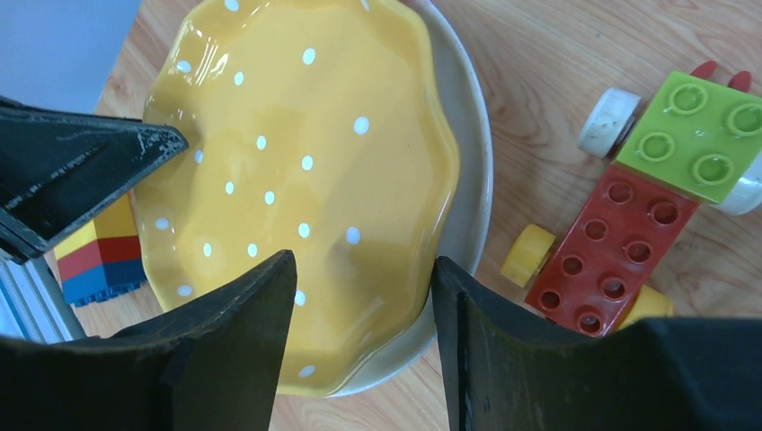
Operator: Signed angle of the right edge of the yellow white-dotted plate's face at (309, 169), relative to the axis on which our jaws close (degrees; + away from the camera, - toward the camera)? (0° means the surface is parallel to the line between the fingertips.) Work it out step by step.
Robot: Normal (right, down, forward): x=-0.52, y=0.00, z=-0.85
Line between the fingertips: x=1.00, y=-0.01, z=-0.01
Result: -31
